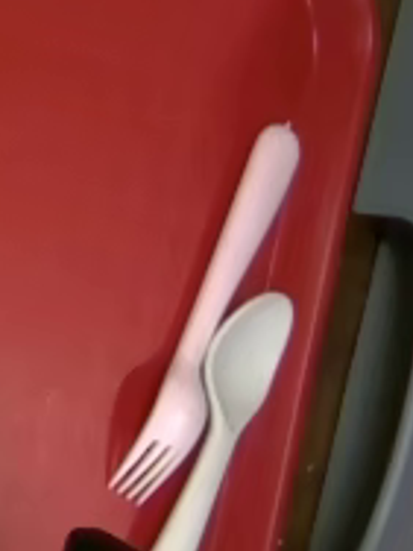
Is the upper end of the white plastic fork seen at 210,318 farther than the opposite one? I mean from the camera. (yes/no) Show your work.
Ends: upper 283,124; lower 139,503
Axis, lower to upper (right, down, forward): (0.30, -0.90, 0.32)
Result: yes
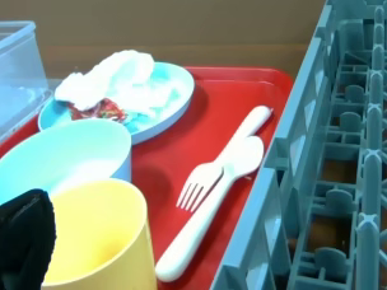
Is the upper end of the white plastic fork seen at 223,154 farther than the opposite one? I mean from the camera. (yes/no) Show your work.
Ends: upper 266,105; lower 178,207
Axis, lower to upper (right, down, forward): (0.56, -0.56, 0.61)
Result: yes
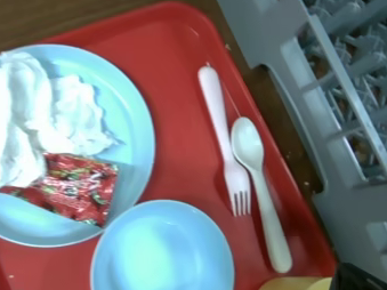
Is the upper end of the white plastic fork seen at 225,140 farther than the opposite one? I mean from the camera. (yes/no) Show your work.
Ends: upper 205,66; lower 244,214
Axis, lower to upper (right, down, forward): (-0.24, -0.96, 0.17)
Result: yes
